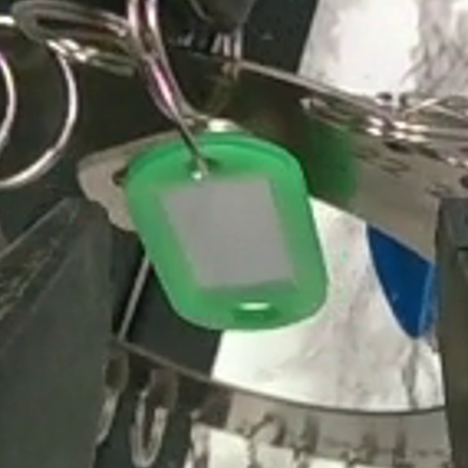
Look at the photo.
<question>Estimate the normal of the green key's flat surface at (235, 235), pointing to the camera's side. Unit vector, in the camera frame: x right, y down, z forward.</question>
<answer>[-0.07, 0.74, -0.66]</answer>
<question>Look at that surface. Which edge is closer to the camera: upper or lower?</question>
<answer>Upper</answer>
